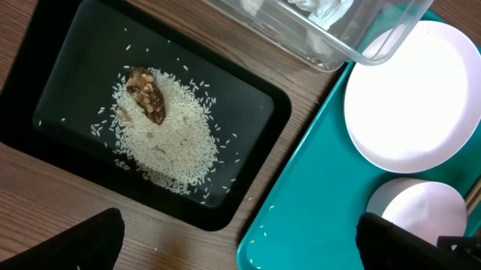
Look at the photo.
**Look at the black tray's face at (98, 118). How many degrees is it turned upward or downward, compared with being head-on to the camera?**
8 degrees down

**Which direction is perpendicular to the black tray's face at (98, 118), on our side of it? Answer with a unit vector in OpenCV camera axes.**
[0.09, 0.18, -0.98]

